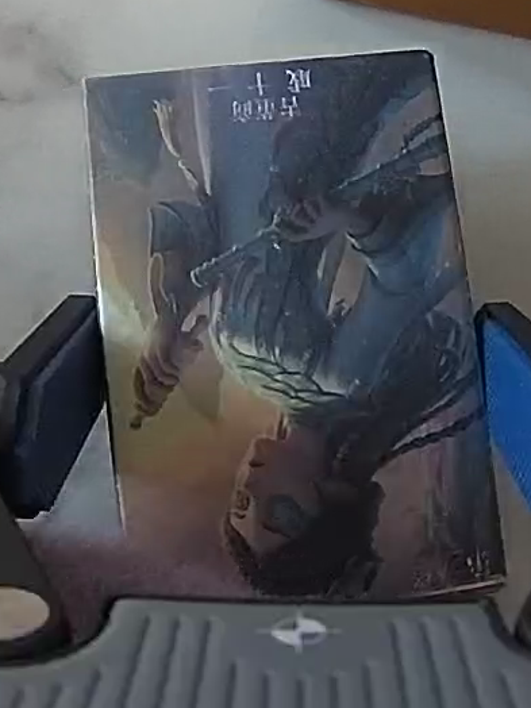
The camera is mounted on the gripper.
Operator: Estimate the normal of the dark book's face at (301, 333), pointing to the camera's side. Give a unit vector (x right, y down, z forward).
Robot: (0.05, -0.04, -1.00)
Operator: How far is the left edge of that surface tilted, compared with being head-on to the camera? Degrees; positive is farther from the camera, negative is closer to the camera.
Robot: -5
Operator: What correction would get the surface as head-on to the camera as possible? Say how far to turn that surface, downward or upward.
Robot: Turn it downward by 4 deg
